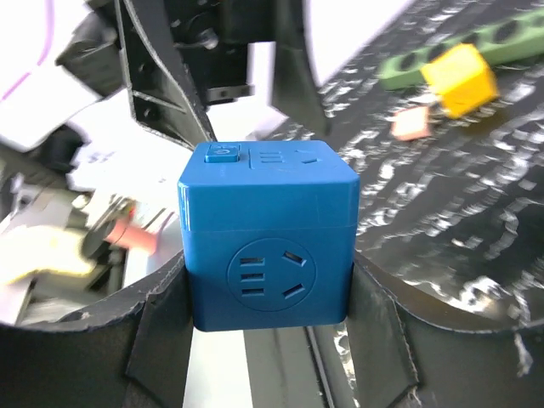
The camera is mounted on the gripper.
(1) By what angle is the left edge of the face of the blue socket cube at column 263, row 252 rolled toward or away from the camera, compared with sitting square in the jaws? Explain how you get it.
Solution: Normal (right, down, forward): (0.07, 0.36, -0.93)
Line between the fingertips: (1.00, -0.01, -0.01)
Result: 5° toward the camera
